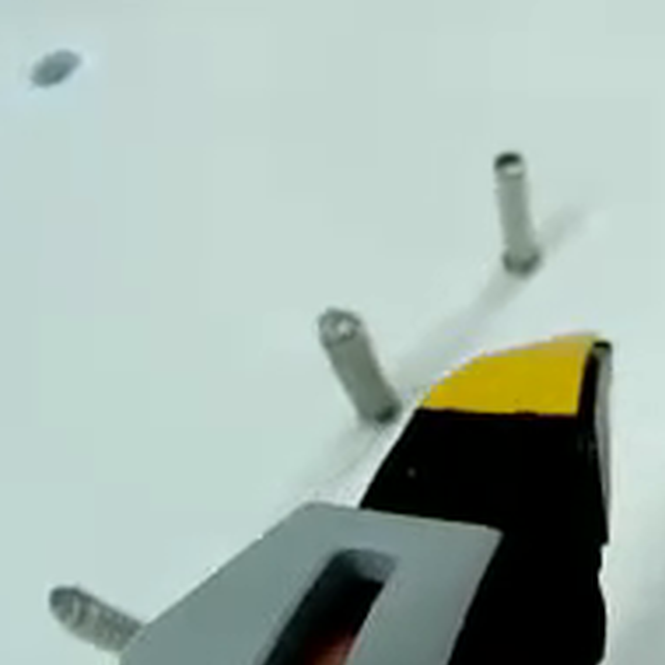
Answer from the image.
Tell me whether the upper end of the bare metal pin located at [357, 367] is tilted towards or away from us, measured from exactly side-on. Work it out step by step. Ends: upper [330, 310]; lower [387, 423]
Axis, lower to upper (right, down, forward): x=-0.26, y=-0.57, z=-0.78
Result: Towards.
